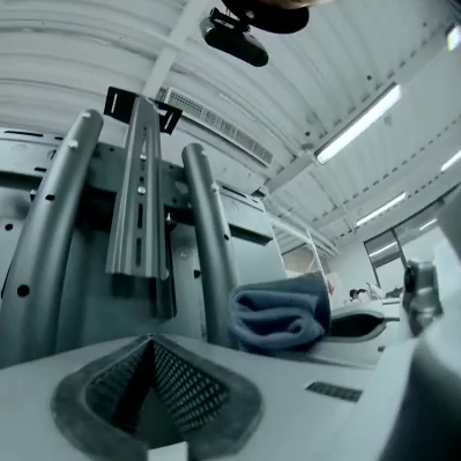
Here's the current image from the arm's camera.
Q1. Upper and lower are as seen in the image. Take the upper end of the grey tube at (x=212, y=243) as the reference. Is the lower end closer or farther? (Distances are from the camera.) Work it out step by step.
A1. Ends: lower (x=221, y=345); upper (x=194, y=143)
Axis, upper to lower (right, down, forward): (0.17, 0.86, -0.48)
Result: closer

